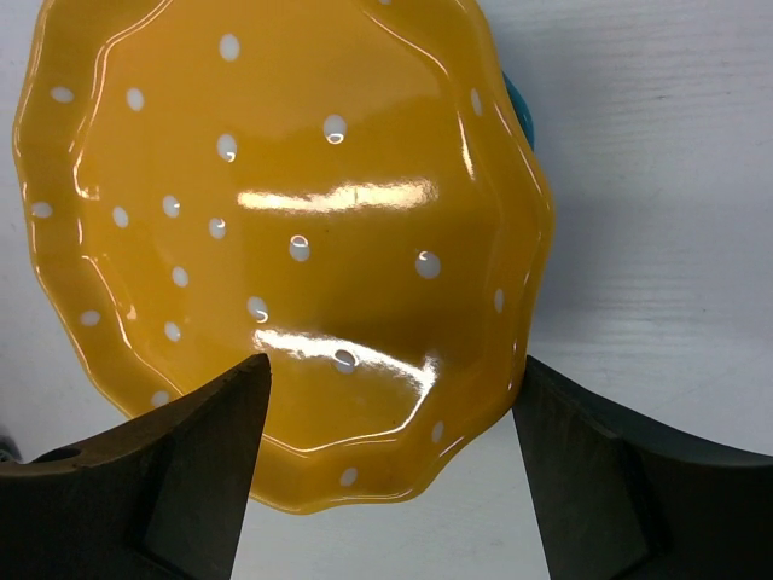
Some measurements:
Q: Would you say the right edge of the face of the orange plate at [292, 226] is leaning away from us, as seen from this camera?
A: No
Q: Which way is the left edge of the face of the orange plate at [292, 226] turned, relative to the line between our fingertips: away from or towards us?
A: Away
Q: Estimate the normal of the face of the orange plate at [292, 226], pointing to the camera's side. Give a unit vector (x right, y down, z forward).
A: [-0.33, 0.22, -0.92]
